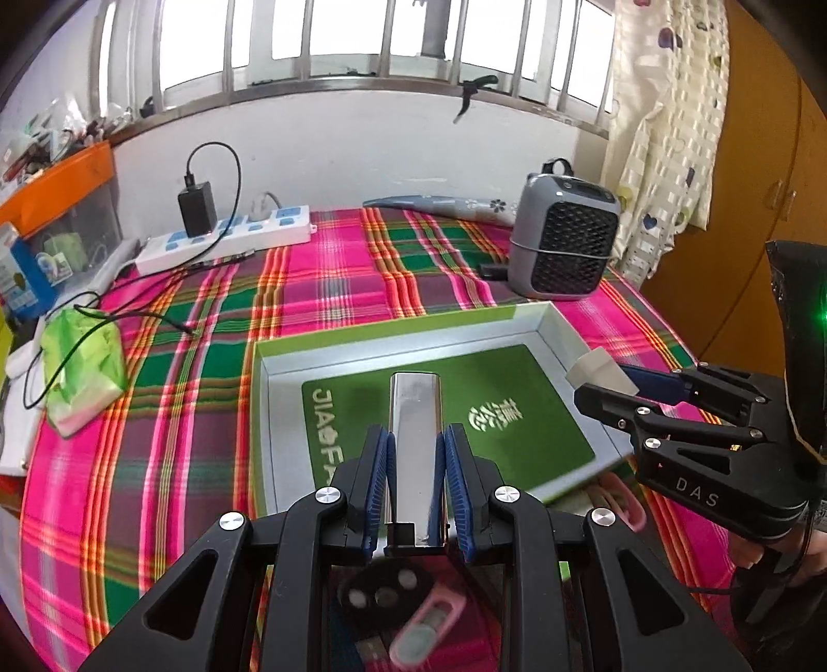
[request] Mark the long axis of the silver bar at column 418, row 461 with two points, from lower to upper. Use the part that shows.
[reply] column 423, row 549 and column 412, row 372
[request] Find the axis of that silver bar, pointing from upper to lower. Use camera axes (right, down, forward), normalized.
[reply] x=0.05, y=0.78, z=-0.62
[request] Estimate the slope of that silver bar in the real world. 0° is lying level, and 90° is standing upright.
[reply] 8 degrees
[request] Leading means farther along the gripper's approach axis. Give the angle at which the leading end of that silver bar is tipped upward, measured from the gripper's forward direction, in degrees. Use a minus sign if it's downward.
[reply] 39
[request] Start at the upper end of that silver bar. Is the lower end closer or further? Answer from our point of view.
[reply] closer
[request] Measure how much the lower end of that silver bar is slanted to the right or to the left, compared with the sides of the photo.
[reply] 4 degrees right
